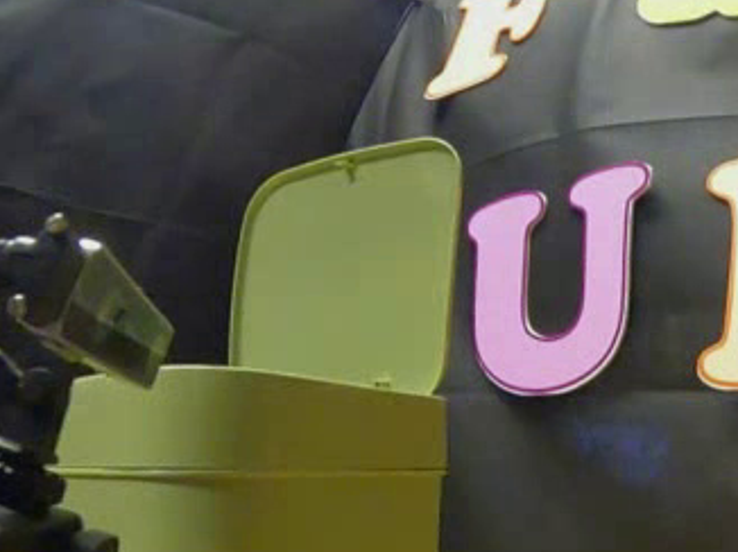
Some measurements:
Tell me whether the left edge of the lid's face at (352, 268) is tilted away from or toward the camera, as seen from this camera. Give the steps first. Normal (right, down, forward): x=-0.58, y=-0.18, z=-0.79
Result: Away
